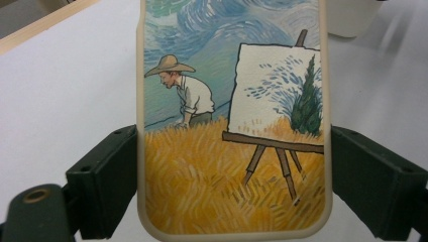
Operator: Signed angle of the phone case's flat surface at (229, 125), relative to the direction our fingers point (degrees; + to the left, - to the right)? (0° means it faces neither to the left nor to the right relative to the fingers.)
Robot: -1
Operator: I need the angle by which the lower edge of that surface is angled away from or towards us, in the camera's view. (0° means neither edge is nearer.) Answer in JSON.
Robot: {"direction": "towards", "degrees": 1}
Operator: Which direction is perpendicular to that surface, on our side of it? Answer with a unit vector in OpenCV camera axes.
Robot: [0.01, -0.04, -1.00]
